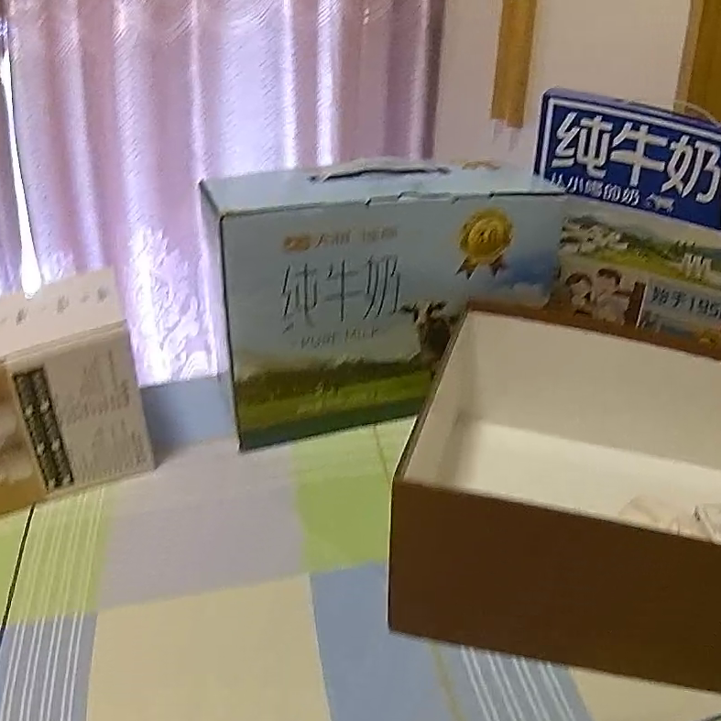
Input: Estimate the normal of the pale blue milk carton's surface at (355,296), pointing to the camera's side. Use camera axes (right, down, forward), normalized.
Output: (0.33, 0.46, -0.83)
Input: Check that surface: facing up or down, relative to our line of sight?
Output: Down
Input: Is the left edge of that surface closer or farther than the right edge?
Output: Closer
